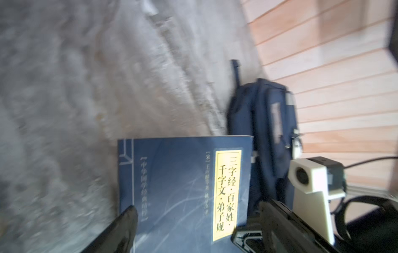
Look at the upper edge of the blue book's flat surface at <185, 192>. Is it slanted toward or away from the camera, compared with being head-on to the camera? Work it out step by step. Normal (right, down, forward): x=0.48, y=0.09, z=-0.87
Result: toward
